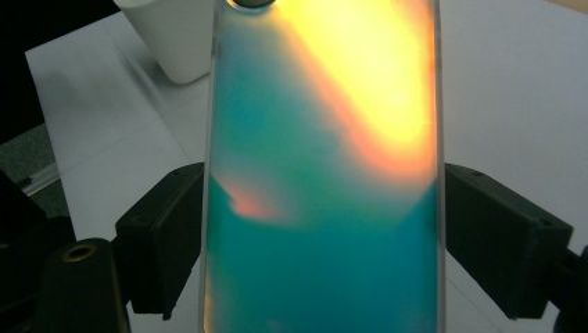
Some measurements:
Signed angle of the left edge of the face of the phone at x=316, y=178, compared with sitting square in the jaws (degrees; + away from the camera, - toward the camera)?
2
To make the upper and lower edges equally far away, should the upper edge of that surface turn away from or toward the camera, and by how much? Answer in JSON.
{"turn": "toward", "degrees": 5}
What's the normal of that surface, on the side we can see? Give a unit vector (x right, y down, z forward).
x=-0.03, y=-0.12, z=-0.99
